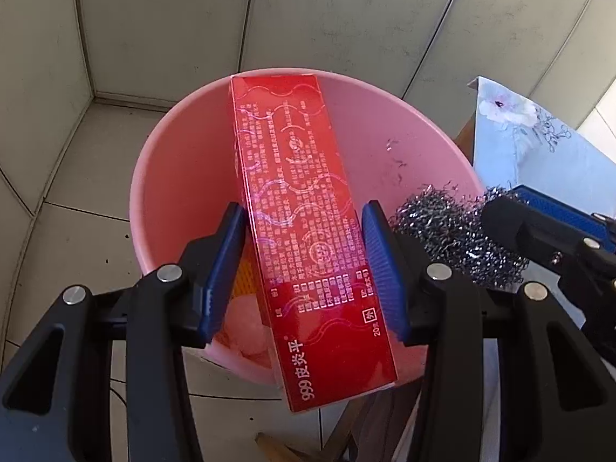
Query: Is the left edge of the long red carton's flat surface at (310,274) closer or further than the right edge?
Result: closer
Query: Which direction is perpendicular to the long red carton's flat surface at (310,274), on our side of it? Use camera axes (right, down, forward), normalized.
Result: x=0.15, y=-0.26, z=-0.96
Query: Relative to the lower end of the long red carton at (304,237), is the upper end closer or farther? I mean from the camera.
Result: farther
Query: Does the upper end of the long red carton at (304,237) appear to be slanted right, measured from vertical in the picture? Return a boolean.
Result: false
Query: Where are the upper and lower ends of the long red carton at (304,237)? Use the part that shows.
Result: (267,69) and (345,401)
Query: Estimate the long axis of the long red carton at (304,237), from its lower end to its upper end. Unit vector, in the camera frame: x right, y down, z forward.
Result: x=-0.22, y=-0.95, z=0.21
